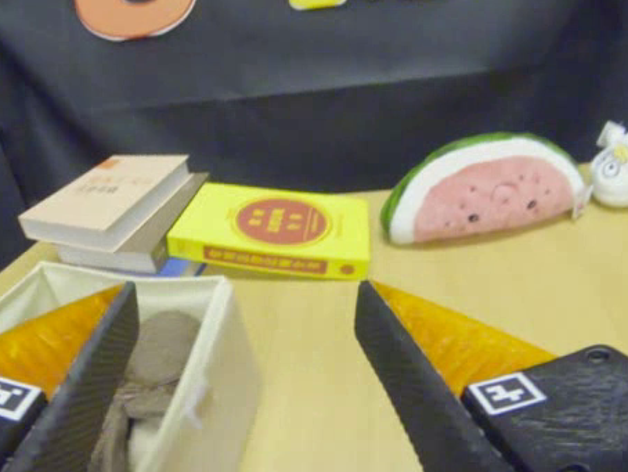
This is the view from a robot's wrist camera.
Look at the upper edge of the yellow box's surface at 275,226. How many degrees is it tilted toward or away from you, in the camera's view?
50° away
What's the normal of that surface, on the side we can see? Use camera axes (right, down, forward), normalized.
[0.09, -0.75, -0.65]
